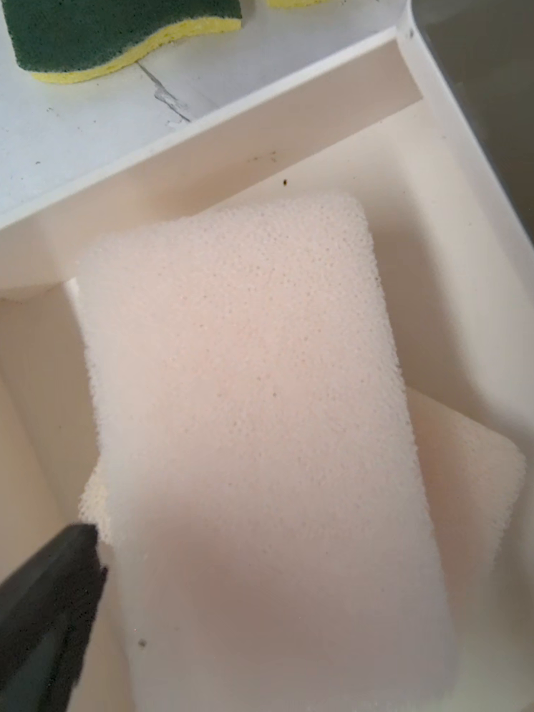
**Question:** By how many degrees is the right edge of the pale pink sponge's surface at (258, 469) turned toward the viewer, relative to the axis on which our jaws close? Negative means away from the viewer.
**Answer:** -5

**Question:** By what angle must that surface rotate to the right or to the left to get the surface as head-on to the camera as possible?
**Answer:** turn it right by 3°

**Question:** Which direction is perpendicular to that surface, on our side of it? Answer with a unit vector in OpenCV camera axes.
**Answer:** (-0.03, -0.01, -1.00)

